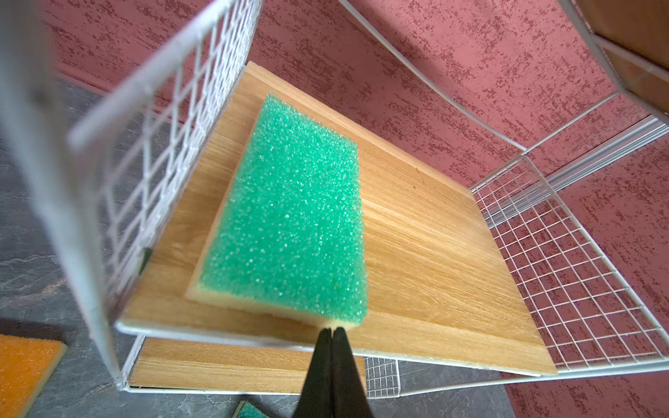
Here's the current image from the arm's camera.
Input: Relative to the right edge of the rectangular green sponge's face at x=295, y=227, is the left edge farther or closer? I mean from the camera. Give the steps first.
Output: Normal (right, down, forward): (0.52, -0.54, -0.66)
Result: closer
